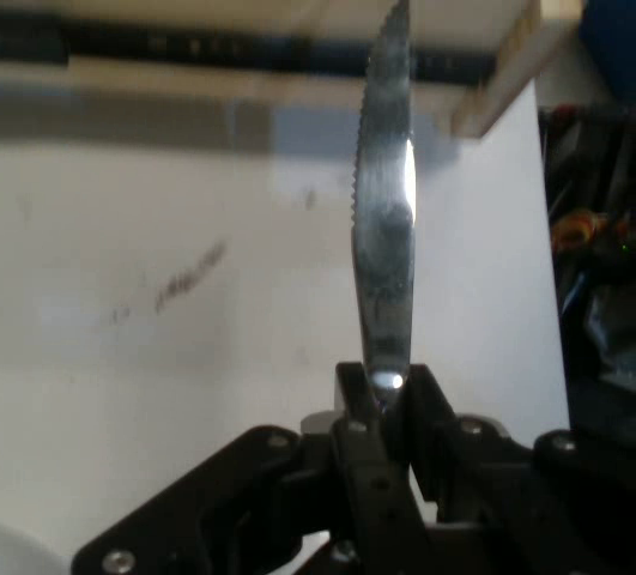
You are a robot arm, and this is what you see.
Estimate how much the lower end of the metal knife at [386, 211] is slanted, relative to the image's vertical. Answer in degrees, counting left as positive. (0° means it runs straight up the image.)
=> 1
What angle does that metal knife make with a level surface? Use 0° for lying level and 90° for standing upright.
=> 21 degrees
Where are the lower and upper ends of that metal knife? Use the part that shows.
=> [382, 407] and [391, 1]
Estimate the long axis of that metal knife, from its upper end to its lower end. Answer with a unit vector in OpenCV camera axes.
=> [-0.01, 1.00, 0.07]
